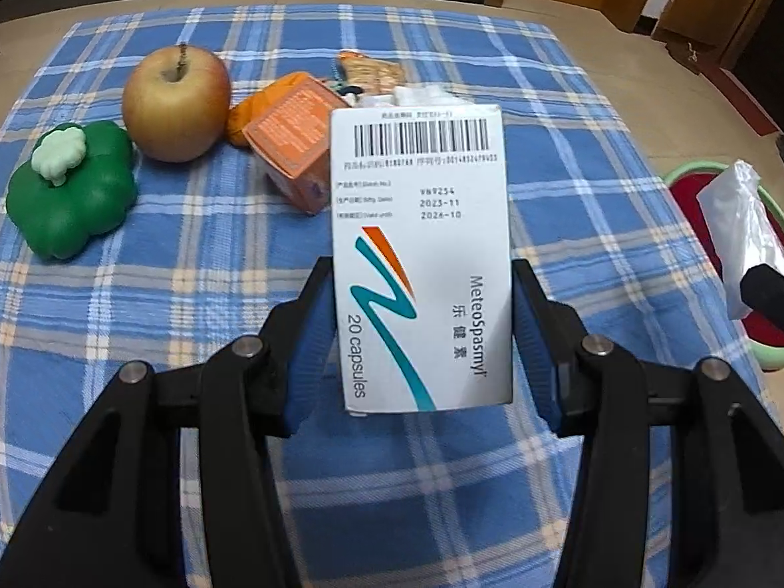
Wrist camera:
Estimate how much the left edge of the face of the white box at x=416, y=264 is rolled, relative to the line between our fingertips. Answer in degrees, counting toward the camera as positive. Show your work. Normal (right, down, forward): [-0.05, 0.18, -0.98]
Line between the fingertips: [1.00, 0.02, -0.07]
Result: 1
